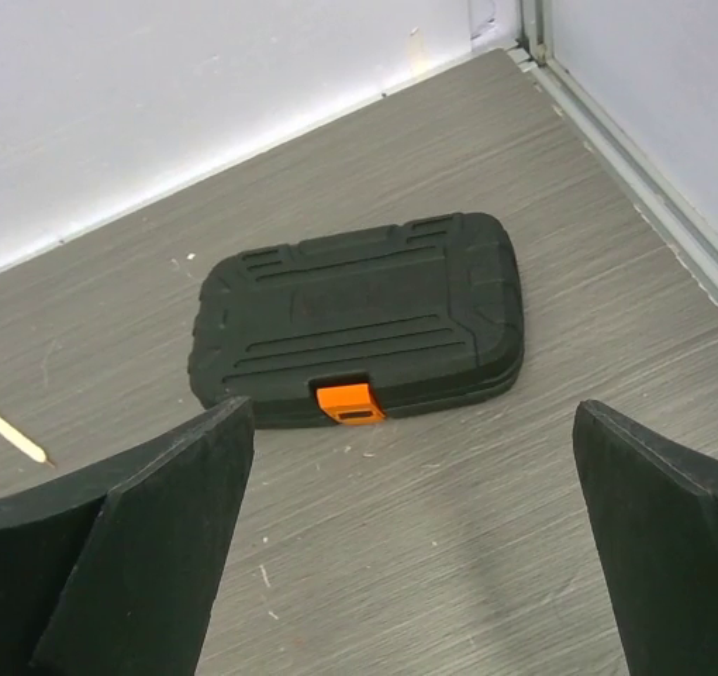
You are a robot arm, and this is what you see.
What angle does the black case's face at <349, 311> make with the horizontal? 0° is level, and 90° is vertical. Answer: 0 degrees
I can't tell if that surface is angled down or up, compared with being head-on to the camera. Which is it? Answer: up
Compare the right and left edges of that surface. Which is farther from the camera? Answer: left
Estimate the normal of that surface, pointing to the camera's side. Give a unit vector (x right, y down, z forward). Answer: [-0.31, -0.48, -0.82]
